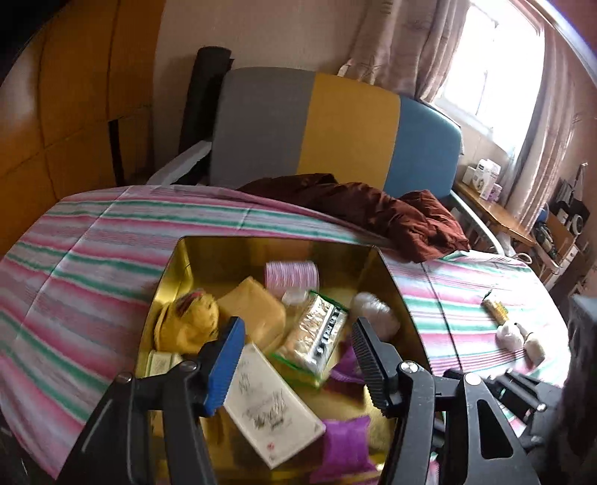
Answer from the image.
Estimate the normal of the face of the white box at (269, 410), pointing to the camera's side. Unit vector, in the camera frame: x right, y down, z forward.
(0.13, -0.79, -0.59)
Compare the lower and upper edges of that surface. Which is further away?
the upper edge
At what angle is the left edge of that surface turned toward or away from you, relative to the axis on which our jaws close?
6° toward me
